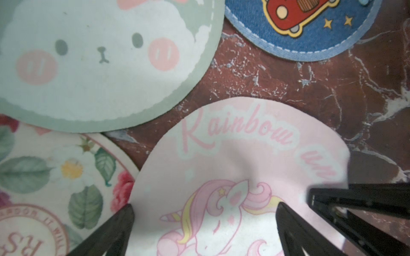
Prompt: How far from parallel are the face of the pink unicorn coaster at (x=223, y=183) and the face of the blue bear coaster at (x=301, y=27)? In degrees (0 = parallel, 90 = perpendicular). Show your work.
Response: Normal (right, down, forward): (0.18, 0.03, -0.98)
Other normal: (0.16, 0.02, -0.99)
Result: 1°

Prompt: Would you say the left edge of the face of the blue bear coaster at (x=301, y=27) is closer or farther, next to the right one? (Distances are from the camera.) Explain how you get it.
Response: Normal (right, down, forward): (0.16, 0.02, -0.99)
Result: closer

